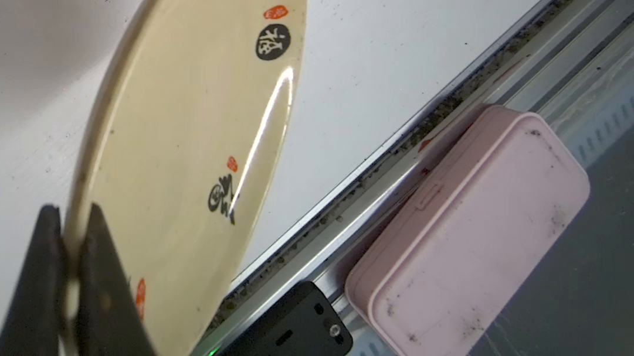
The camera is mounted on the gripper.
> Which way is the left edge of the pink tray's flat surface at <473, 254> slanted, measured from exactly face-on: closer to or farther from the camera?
closer
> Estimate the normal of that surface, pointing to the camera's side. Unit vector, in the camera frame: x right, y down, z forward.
x=0.58, y=0.31, z=-0.75
